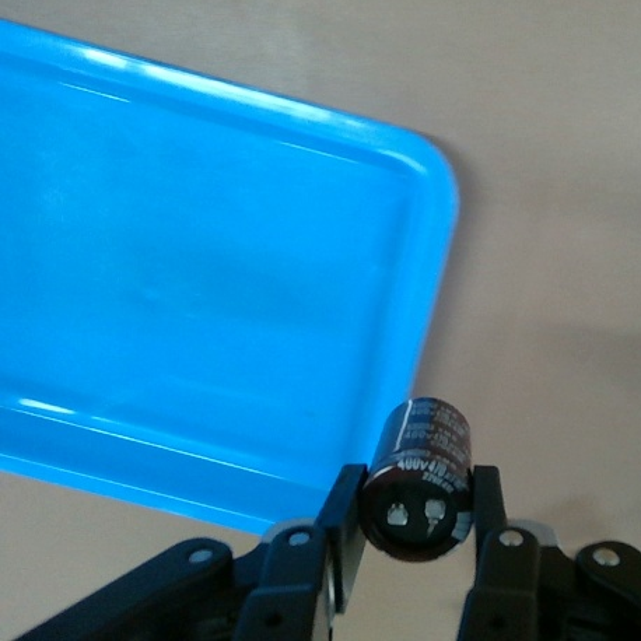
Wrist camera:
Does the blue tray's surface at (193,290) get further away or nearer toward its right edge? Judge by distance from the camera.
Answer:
nearer
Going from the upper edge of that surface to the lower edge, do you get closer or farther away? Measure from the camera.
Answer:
farther away
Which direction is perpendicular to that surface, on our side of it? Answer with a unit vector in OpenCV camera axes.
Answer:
x=-0.26, y=0.34, z=-0.90
